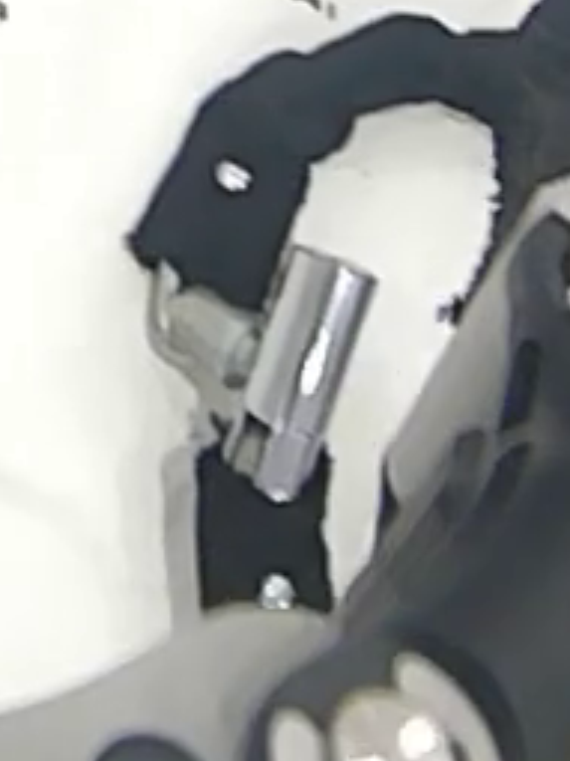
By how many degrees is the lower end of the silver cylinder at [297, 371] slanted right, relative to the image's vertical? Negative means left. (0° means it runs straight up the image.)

-16

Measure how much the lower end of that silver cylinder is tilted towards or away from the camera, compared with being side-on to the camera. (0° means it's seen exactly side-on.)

5° away from the camera

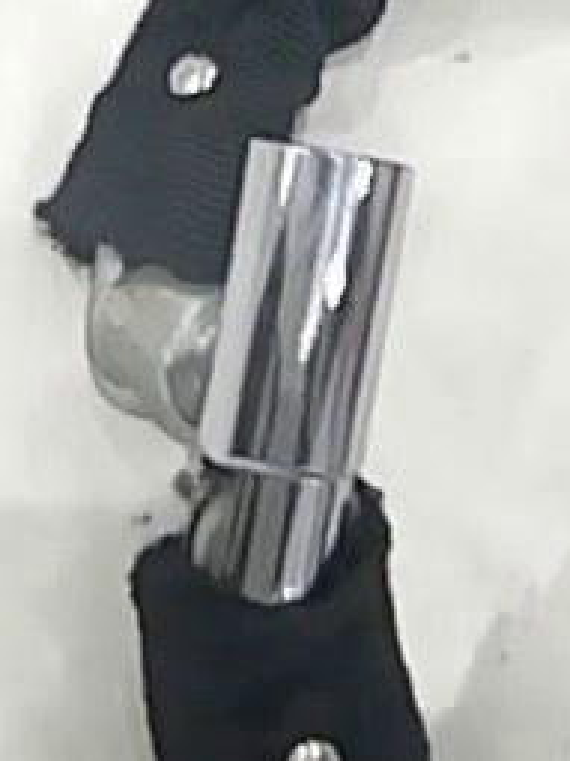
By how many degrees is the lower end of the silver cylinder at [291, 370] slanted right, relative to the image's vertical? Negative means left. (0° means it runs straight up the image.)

-8

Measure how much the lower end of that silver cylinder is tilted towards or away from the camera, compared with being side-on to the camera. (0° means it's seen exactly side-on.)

3° away from the camera

